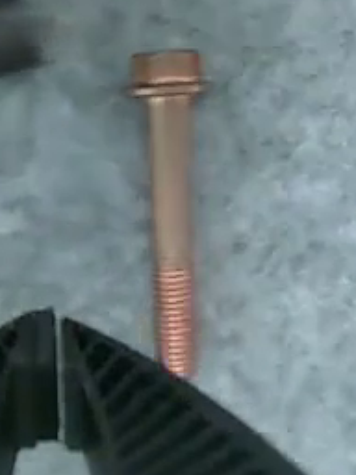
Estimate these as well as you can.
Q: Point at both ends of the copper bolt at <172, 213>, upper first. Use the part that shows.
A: <170, 50> and <175, 377>
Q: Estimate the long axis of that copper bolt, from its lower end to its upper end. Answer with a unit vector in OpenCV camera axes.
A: (-0.01, -0.98, -0.21)
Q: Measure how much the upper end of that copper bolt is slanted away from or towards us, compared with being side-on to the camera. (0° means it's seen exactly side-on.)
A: 11° towards
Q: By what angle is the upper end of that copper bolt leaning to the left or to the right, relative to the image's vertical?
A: 1° left
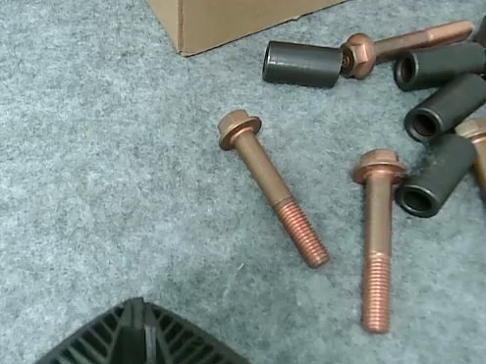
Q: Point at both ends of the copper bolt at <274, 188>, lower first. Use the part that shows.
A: <322, 264> and <228, 114>
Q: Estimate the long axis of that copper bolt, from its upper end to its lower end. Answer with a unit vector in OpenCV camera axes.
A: (0.49, 0.81, -0.33)
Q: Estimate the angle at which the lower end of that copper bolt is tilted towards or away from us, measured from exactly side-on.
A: 17° towards
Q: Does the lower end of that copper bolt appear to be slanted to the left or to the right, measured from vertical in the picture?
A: right
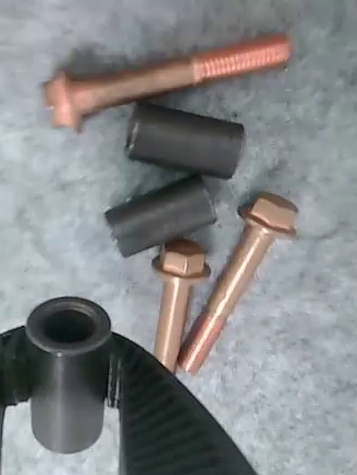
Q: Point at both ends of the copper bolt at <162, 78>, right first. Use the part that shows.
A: <290, 47> and <47, 106>
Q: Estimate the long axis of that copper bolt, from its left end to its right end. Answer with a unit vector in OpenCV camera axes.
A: (0.96, -0.22, 0.16)
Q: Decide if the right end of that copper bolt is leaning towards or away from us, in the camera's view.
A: away
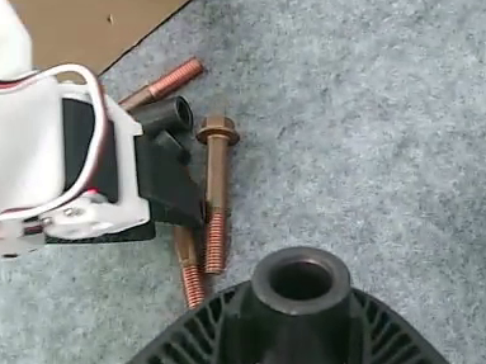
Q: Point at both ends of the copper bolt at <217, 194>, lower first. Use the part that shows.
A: <216, 273> and <218, 115>
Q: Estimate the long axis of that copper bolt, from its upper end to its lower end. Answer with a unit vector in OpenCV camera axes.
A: (0.00, 0.94, -0.35)
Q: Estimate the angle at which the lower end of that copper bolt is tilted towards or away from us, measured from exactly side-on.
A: 19° towards
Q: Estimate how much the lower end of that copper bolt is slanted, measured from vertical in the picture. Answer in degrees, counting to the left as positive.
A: 1
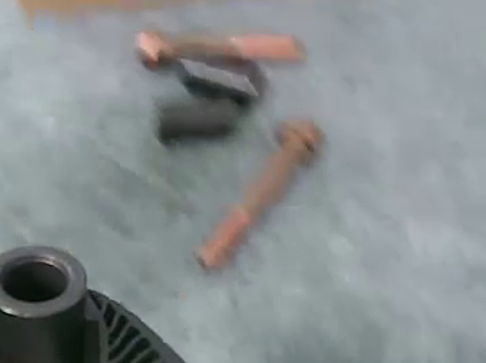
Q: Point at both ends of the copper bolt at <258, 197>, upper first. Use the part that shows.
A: <316, 124> and <204, 266>
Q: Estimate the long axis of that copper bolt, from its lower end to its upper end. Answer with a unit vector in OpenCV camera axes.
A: (0.56, -0.74, 0.38)
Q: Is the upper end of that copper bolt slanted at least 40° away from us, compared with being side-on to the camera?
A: no
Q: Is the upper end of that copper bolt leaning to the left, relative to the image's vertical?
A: no
